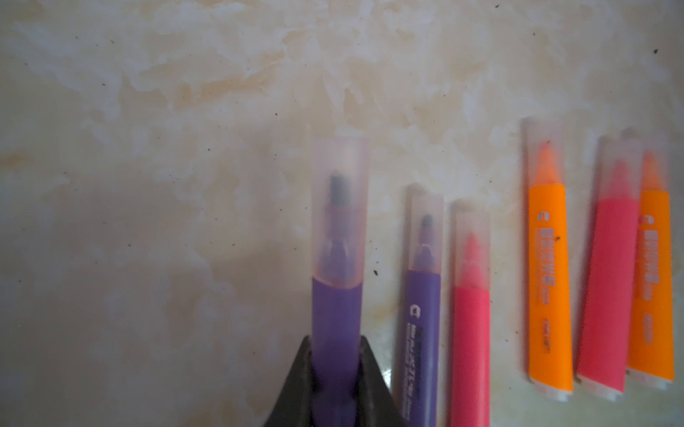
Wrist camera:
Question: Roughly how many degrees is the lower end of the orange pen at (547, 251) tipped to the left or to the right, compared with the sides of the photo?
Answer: To the right by 2 degrees

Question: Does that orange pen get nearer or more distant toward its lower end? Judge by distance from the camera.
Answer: Nearer

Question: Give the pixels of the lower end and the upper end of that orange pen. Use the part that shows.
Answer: (553, 398) and (542, 119)

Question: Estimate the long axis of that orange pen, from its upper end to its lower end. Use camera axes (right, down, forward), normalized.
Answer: [-0.14, 0.97, -0.21]

